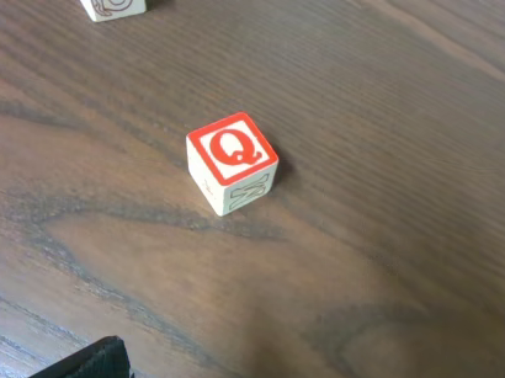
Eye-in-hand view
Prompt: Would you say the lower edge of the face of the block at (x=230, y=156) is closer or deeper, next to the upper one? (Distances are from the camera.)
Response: Closer

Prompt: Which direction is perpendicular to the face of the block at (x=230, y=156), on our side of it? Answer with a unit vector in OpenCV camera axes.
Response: (0.11, -0.43, -0.90)

